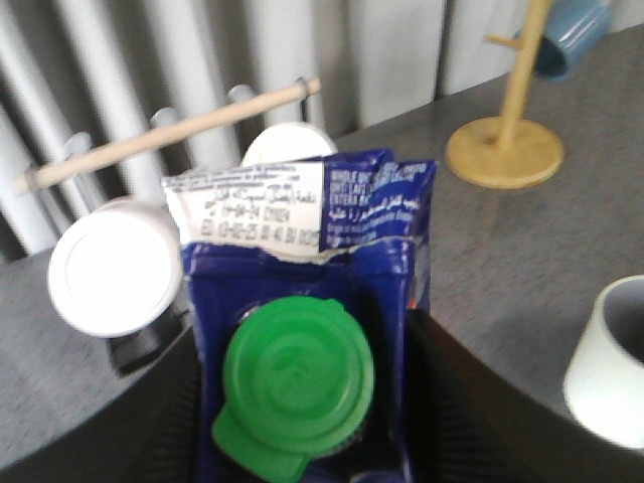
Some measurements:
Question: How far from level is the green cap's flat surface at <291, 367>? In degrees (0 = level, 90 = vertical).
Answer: 36 degrees

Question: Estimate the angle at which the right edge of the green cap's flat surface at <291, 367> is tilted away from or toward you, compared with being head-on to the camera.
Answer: 0 degrees

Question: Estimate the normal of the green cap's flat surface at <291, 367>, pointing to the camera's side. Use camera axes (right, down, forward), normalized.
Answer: x=0.06, y=-0.14, z=-0.99

